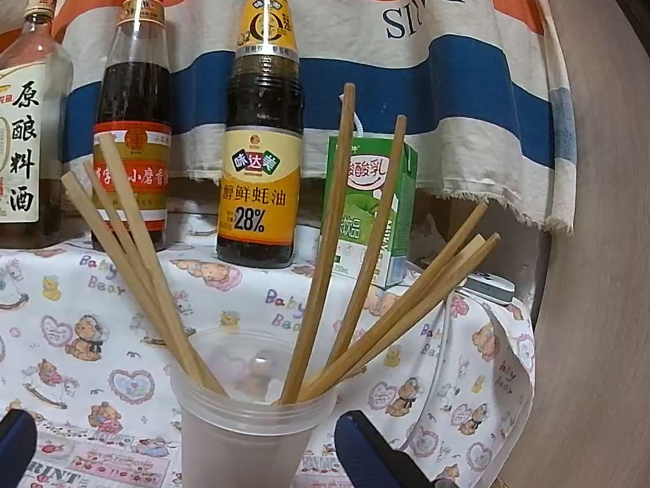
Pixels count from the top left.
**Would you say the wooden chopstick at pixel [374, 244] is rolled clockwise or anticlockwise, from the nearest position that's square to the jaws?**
clockwise

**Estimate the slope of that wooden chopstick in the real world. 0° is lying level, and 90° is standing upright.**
80 degrees

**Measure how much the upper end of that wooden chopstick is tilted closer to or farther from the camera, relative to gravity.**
closer by 6 degrees

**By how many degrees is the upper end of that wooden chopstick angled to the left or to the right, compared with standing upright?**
right by 8 degrees

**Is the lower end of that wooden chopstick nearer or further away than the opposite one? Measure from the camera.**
further away

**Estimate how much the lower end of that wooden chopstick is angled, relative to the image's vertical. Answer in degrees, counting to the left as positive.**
16

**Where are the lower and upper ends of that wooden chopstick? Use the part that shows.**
[331, 369] and [402, 115]

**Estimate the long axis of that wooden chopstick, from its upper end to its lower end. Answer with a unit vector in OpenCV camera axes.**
x=-0.27, y=0.95, z=0.18

